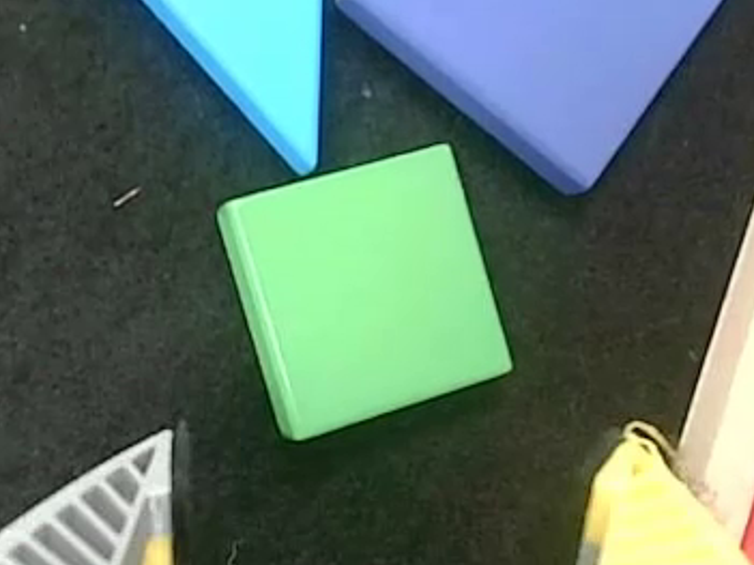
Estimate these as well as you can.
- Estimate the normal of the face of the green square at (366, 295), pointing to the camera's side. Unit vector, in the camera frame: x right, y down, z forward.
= [0.30, -0.03, -0.95]
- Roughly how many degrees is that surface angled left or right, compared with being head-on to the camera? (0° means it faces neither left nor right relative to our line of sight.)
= Right by 17°.
